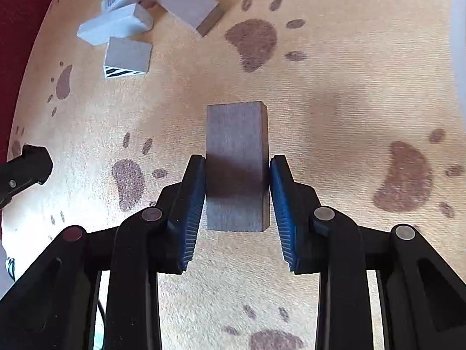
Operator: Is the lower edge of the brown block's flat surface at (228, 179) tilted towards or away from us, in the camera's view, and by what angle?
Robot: 0°
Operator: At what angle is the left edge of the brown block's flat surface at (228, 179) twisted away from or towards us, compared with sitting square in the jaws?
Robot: away from us by 3°
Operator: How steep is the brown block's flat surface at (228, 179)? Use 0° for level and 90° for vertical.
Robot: 18°
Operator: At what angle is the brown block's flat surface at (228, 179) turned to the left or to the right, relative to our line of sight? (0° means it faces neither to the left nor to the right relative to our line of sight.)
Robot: to the left by 6°
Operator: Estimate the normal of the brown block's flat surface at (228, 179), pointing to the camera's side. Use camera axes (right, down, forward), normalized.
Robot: [-0.08, -0.01, -1.00]
